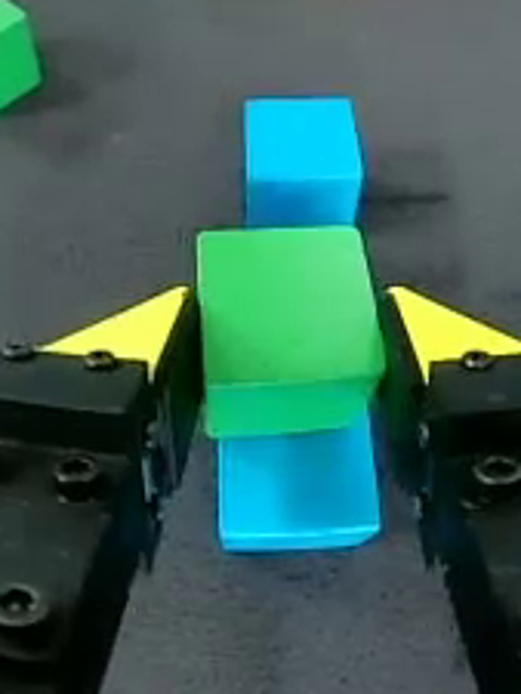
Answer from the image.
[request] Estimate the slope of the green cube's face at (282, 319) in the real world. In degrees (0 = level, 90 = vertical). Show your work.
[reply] Normal (right, down, forward): (0.01, -0.43, -0.90)
Up: (-0.01, -0.41, -0.91)
Result: 1°
